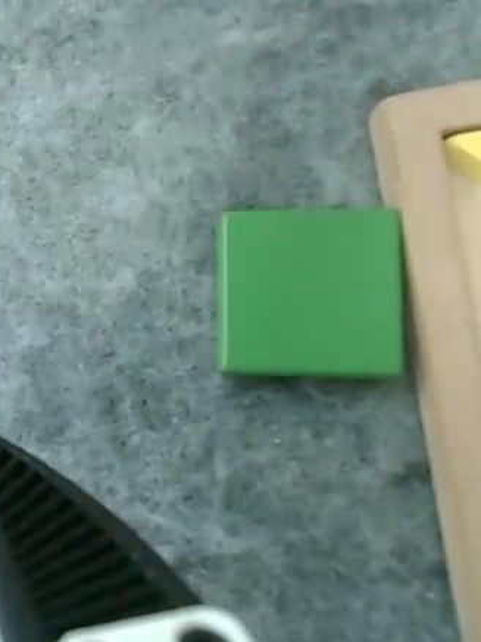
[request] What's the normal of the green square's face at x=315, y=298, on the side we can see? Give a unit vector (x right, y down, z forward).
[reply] x=0.14, y=-0.14, z=-0.98
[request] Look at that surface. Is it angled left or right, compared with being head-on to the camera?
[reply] right
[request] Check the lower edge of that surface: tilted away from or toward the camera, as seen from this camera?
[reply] toward
